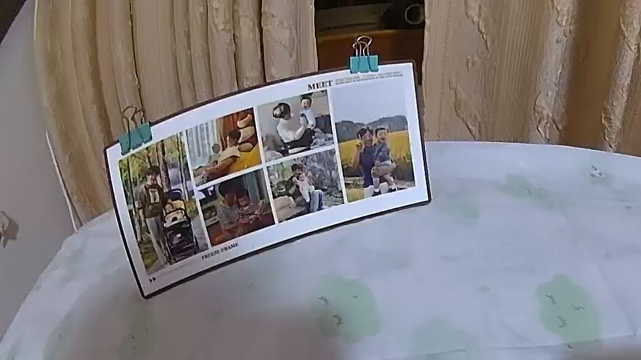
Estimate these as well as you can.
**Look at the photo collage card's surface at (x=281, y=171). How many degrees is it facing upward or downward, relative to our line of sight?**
Down by 1°.

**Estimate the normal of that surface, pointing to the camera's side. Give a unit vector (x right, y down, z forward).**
(0.13, 0.05, -0.99)

